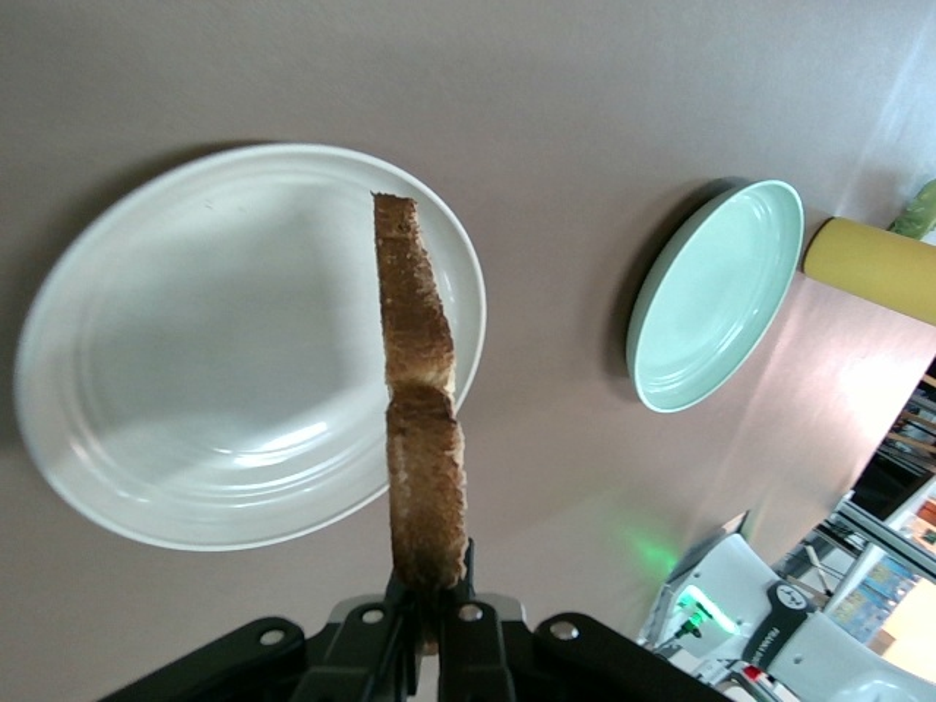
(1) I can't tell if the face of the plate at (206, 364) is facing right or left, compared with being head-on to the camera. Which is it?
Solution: Right.
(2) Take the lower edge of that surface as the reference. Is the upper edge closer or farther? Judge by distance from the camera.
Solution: Closer.
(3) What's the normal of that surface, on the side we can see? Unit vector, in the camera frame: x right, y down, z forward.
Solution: x=0.57, y=0.41, z=-0.71
